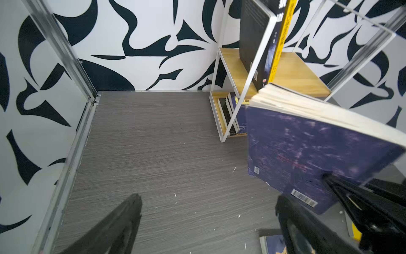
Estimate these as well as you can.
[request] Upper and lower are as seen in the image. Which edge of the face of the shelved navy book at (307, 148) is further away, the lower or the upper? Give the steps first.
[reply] Normal (right, down, forward): (-0.57, 0.59, -0.57)
Result: the lower edge
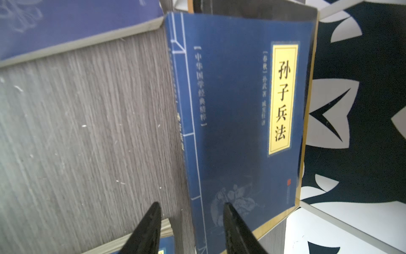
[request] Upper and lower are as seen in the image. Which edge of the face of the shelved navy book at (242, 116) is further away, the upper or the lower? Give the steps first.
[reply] Normal (right, down, forward): (0.47, 0.18, -0.86)
Result: the lower edge
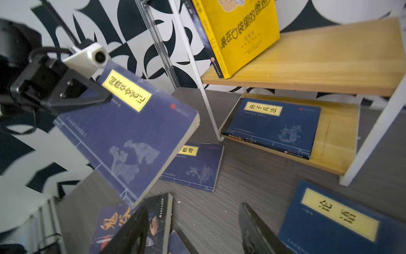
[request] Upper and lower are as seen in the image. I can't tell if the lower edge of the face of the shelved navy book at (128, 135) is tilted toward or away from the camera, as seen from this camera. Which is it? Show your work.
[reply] Normal (right, down, forward): (-0.07, -0.37, -0.93)
Result: toward the camera
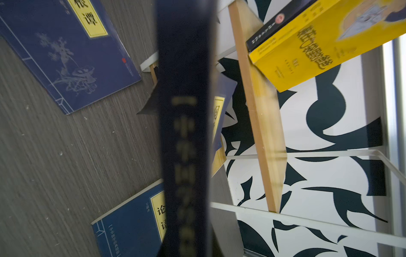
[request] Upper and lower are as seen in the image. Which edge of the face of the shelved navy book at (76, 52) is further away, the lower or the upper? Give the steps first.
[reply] Normal (right, down, forward): (0.77, -0.10, -0.63)
Result: the upper edge
